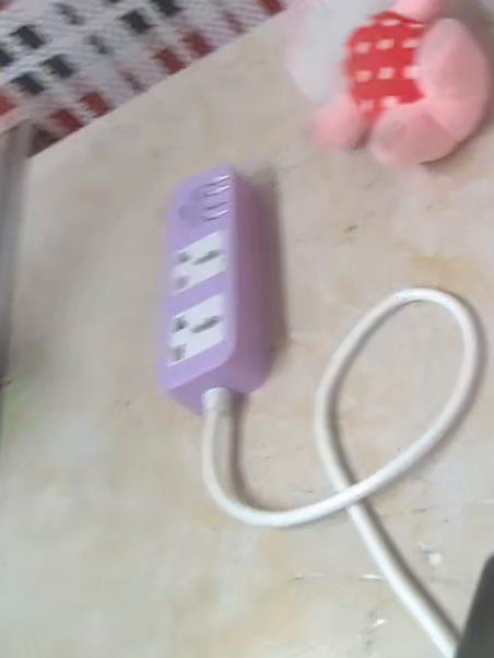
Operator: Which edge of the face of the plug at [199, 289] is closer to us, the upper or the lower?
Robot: lower
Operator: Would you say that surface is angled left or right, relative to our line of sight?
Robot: left
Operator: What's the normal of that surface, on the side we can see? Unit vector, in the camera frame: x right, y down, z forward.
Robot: x=-0.57, y=-0.49, z=-0.66
